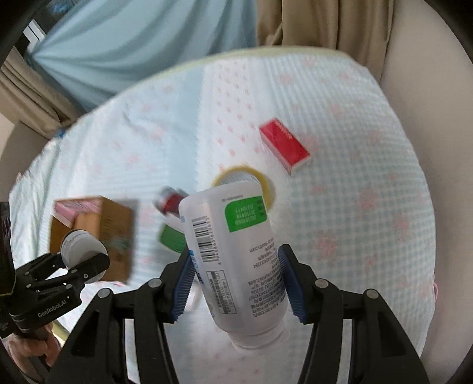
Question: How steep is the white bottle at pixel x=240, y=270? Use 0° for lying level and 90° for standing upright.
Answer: 19 degrees

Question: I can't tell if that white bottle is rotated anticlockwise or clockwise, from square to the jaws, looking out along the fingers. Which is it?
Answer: Anticlockwise

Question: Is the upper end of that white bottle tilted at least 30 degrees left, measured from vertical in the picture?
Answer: No

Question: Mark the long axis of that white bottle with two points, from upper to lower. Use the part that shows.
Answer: x=218, y=186 and x=264, y=352

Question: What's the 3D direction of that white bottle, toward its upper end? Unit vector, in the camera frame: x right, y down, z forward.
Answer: [-0.24, -0.97, 0.05]

